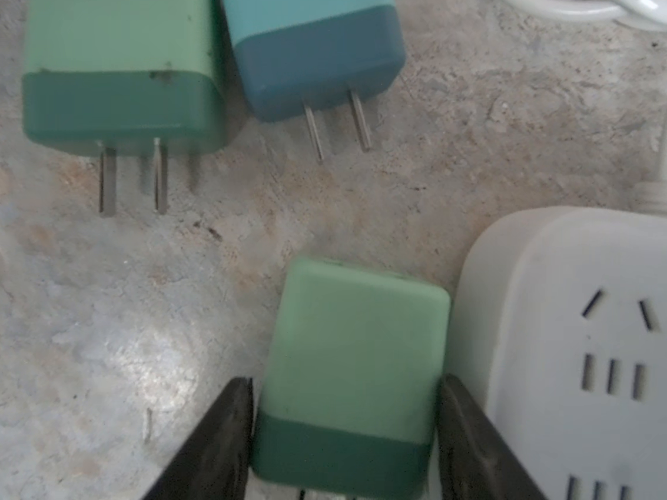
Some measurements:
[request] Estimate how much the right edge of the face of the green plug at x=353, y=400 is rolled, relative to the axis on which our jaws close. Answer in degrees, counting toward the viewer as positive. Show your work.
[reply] Normal (right, down, forward): x=0.02, y=0.04, z=-1.00
Line between the fingertips: x=1.00, y=0.00, z=0.00
Result: -1
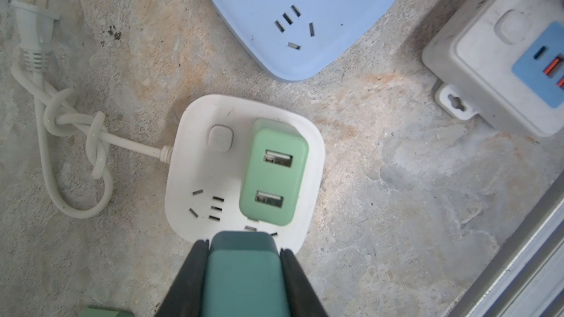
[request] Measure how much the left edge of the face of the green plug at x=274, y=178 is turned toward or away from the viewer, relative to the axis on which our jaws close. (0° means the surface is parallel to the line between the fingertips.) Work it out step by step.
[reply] Normal (right, down, forward): x=0.09, y=0.23, z=-0.97
Line between the fingertips: x=0.98, y=-0.02, z=0.19
Result: 6 degrees away
